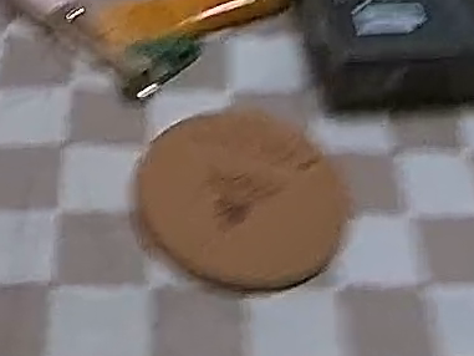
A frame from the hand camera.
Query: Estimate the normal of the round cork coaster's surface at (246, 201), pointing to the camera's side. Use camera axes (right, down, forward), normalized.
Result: x=0.11, y=-0.62, z=-0.78
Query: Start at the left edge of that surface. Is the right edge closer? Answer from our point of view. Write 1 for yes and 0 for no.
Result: 0
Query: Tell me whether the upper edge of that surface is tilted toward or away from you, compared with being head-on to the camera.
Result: away
